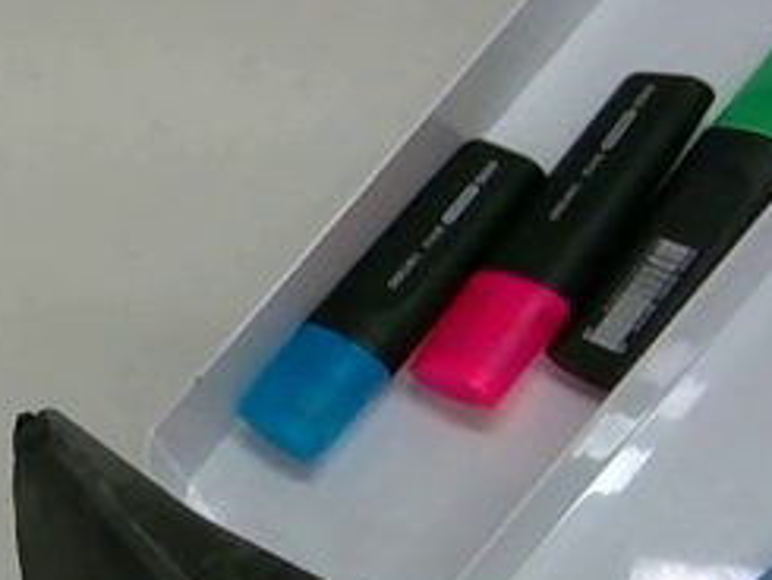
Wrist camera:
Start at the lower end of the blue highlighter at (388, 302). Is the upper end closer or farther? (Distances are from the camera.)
farther
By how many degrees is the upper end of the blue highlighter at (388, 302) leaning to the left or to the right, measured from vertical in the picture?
39 degrees right
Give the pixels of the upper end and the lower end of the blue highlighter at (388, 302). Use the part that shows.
(512, 149) and (271, 445)
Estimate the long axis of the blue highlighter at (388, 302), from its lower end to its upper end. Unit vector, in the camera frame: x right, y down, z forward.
[0.56, -0.75, 0.35]
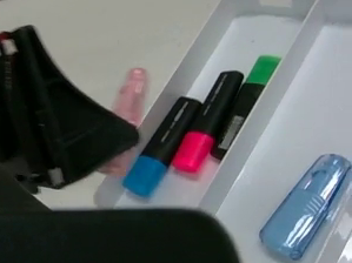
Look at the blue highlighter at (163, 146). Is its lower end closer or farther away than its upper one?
closer
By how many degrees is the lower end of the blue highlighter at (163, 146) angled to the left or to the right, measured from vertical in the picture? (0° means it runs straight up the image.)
31 degrees left
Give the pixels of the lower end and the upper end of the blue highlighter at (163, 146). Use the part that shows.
(134, 194) and (191, 98)
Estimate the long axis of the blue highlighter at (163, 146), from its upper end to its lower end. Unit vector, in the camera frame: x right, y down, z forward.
[-0.45, 0.80, -0.40]
